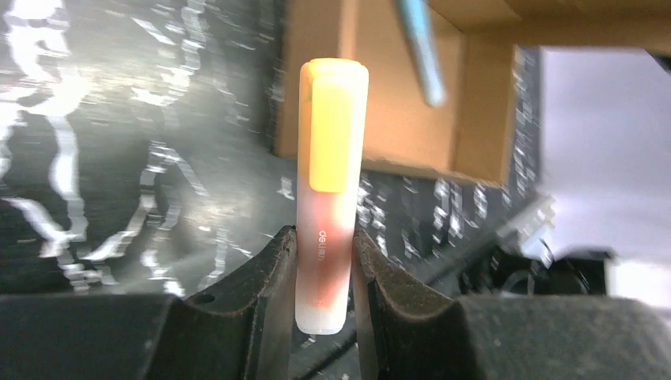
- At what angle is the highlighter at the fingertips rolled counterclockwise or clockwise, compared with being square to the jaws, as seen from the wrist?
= 3 deg CW
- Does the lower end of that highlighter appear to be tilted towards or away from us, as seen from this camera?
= away
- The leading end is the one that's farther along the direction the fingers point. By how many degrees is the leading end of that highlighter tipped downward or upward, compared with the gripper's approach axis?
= 60 deg up
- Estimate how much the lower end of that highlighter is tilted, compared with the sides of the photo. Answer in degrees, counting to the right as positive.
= -3
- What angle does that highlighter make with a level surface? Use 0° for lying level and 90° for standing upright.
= 12 deg
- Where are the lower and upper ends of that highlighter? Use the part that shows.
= (318,334) and (334,58)
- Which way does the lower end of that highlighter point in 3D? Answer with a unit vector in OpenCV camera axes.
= (-0.06, 0.94, 0.34)
